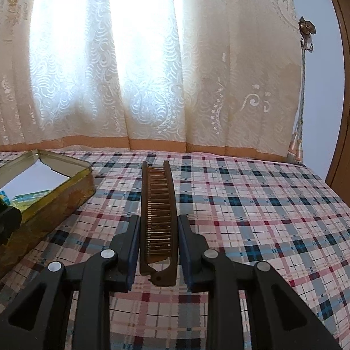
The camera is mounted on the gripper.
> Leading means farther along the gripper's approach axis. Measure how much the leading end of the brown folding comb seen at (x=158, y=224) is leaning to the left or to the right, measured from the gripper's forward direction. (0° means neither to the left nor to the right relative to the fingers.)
Right by 1 deg.
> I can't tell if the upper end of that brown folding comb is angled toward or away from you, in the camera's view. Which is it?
Away.
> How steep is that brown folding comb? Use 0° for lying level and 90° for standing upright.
21 deg.
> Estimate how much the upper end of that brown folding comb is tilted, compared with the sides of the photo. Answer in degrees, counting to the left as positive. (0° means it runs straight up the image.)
0
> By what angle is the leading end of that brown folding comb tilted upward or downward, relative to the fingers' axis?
Up by 35 deg.
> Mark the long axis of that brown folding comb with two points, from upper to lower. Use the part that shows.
(x=158, y=160) and (x=157, y=287)
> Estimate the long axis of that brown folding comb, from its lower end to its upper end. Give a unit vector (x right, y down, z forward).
(-0.05, -0.77, 0.64)
